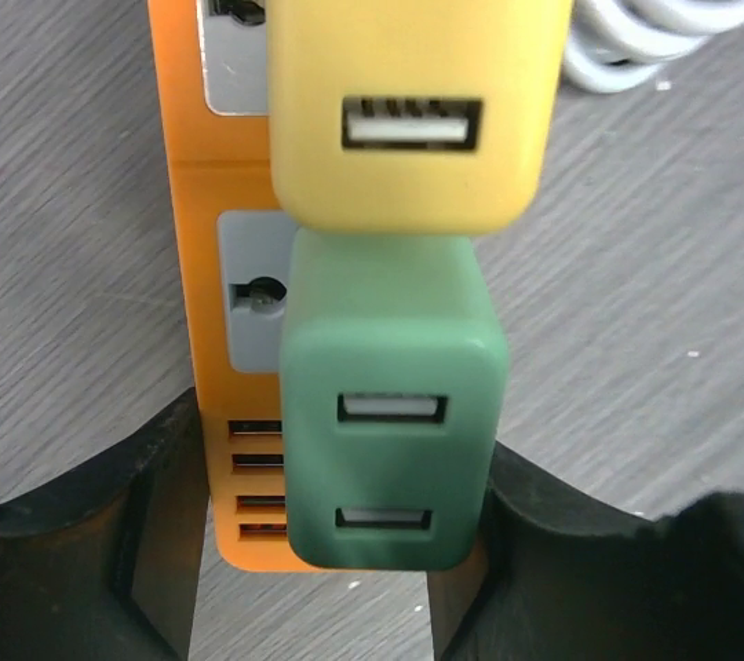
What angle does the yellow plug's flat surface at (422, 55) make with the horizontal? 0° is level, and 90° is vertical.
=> 16 degrees
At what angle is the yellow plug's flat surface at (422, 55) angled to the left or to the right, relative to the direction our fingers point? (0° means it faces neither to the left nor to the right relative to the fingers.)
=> left by 5 degrees
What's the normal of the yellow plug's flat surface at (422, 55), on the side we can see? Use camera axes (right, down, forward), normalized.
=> (0.00, 0.43, -0.90)
